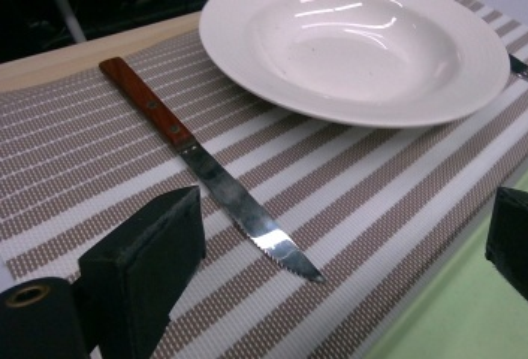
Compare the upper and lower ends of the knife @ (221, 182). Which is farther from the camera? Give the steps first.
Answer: Ends: upper (109, 58); lower (317, 288)
Axis, lower to upper (right, down, forward): x=-0.62, y=-0.64, z=0.45
Result: The upper end.
